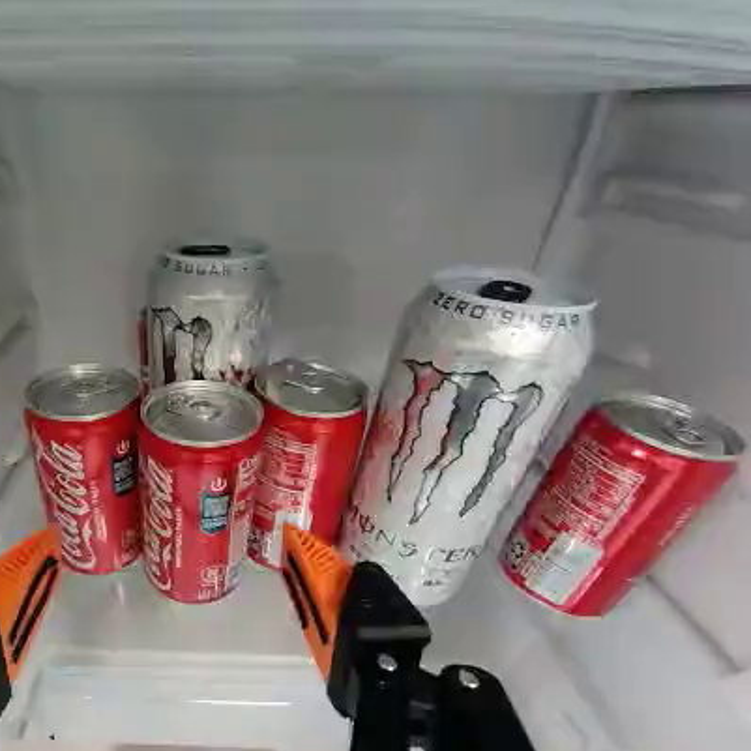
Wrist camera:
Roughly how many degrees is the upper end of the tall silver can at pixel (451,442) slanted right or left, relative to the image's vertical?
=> Right by 24°.
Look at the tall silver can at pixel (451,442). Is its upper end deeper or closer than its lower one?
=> Closer.
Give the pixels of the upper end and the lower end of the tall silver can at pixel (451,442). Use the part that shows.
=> (526,271) and (384,588)
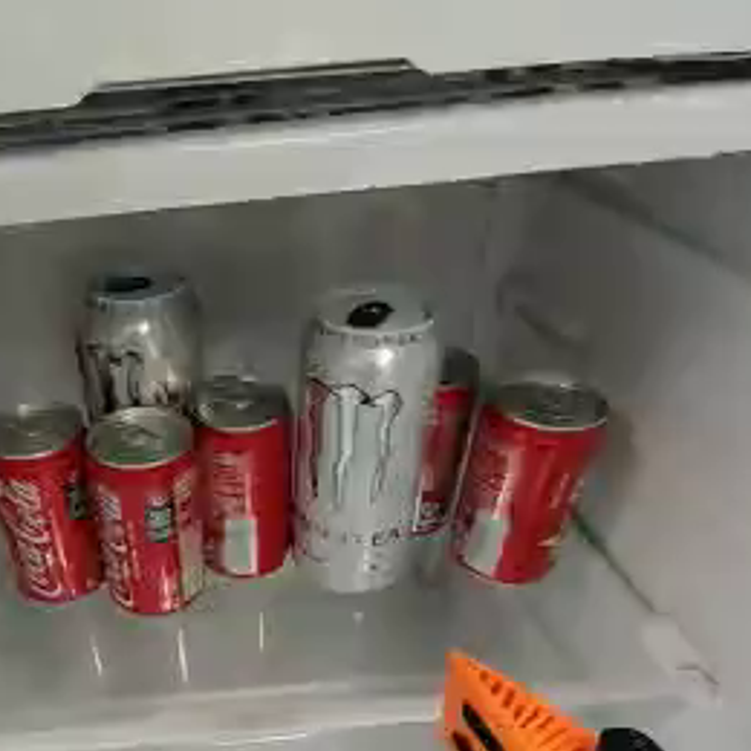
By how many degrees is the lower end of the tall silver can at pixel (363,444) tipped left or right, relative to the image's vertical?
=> Left by 7°.
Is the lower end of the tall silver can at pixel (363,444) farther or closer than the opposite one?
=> Farther.
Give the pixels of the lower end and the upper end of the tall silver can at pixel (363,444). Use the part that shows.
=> (346,592) and (381,287)
